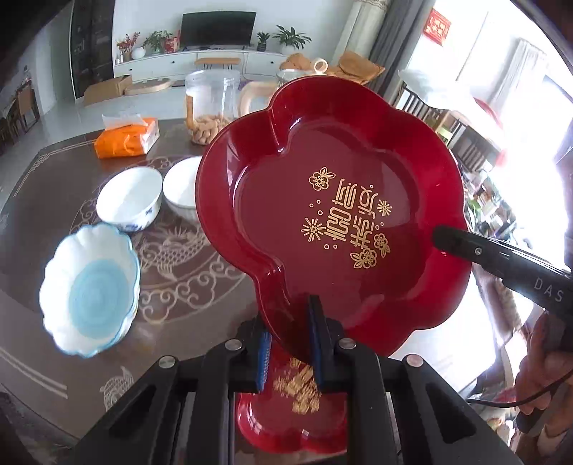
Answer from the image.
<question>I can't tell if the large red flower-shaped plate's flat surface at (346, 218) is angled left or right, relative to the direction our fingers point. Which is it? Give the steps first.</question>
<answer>Normal (right, down, forward): (0.19, -0.19, -0.96)
Fingers: (0.00, -0.20, 0.98)
Result: Right.</answer>
